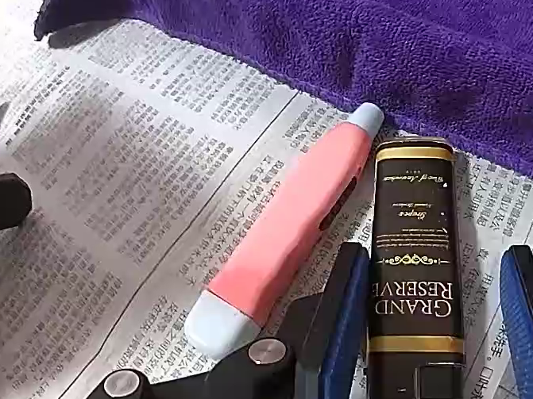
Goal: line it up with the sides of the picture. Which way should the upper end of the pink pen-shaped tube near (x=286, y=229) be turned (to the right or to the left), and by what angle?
turn it 34° to the left
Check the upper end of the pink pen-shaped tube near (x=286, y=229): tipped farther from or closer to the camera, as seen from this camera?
farther from the camera
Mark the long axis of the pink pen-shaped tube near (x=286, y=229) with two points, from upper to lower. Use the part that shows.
(x=374, y=104) and (x=203, y=355)
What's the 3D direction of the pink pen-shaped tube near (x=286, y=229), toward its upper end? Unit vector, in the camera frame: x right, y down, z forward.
x=0.57, y=-0.76, z=0.31
